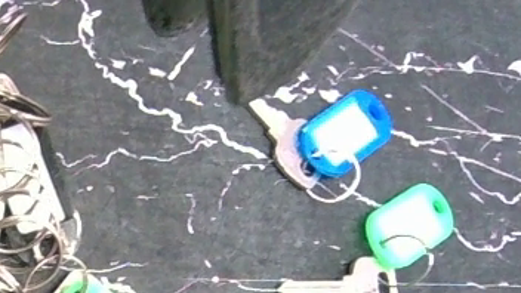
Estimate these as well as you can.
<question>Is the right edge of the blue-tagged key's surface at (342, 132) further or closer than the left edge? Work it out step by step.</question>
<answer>Normal (right, down, forward): (0.70, -0.41, -0.59)
Result: further</answer>
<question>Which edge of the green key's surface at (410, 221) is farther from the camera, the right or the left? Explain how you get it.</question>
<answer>Normal (right, down, forward): (0.70, -0.43, -0.57)
Result: right</answer>
